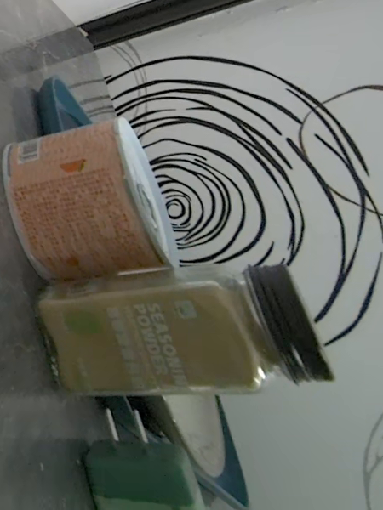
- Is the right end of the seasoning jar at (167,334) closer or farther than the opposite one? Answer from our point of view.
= closer
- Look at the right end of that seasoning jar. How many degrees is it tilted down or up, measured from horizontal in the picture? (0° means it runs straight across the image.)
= up by 4°
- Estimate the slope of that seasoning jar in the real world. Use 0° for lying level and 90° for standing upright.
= 88°
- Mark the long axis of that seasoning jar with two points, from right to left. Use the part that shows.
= (312,323) and (45,343)
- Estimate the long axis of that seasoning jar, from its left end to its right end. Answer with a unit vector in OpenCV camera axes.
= (0.96, -0.26, -0.08)
